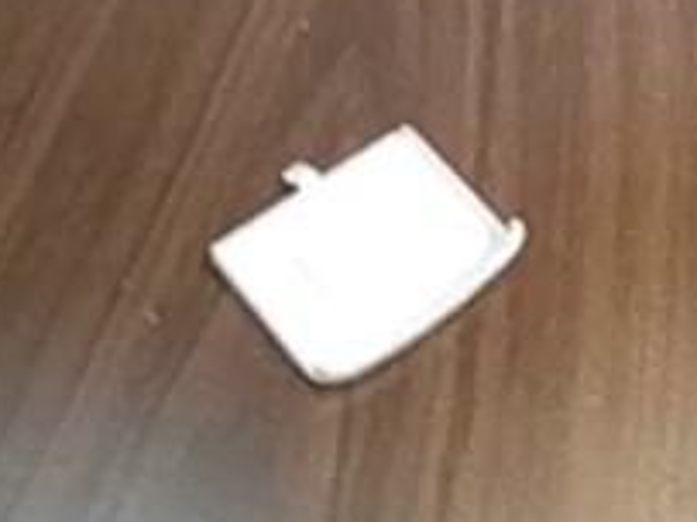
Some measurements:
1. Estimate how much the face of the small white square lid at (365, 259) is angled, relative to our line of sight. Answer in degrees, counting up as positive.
32
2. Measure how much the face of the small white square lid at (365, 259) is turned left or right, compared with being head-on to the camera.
11° right
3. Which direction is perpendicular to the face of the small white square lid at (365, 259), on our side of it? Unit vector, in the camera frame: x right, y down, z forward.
[0.16, -0.52, -0.84]
